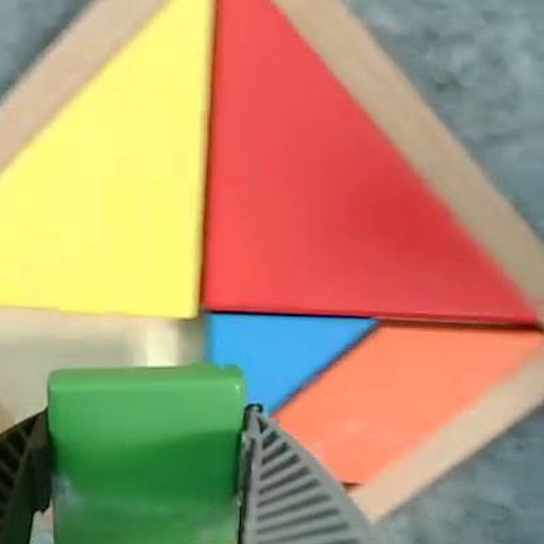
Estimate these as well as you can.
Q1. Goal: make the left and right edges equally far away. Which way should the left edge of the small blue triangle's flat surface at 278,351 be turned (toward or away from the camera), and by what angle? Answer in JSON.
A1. {"turn": "away", "degrees": 8}

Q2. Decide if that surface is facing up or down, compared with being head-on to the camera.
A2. Down.

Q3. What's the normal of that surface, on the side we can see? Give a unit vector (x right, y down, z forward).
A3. (0.12, 0.17, -0.98)

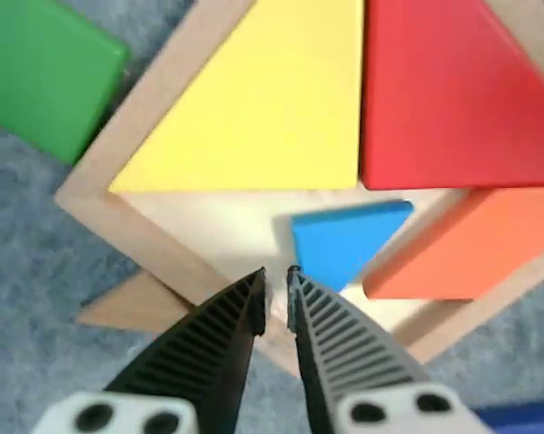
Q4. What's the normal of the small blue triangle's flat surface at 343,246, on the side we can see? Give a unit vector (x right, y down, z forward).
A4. (-0.06, 0.44, -0.90)

